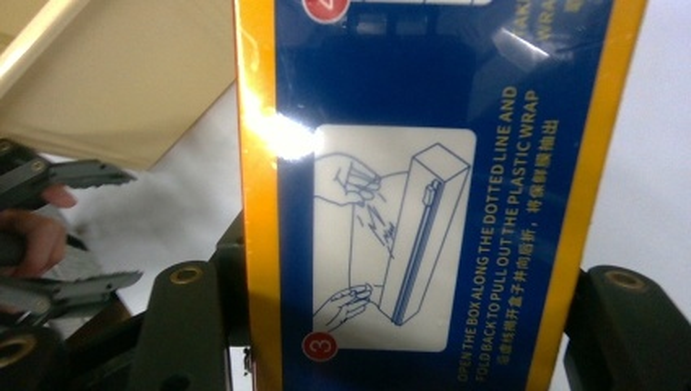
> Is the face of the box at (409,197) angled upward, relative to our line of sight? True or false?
false
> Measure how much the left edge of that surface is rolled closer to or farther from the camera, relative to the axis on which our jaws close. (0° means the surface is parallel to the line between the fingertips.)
2 degrees farther
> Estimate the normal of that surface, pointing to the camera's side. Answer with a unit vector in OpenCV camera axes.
x=-0.03, y=0.28, z=-0.96
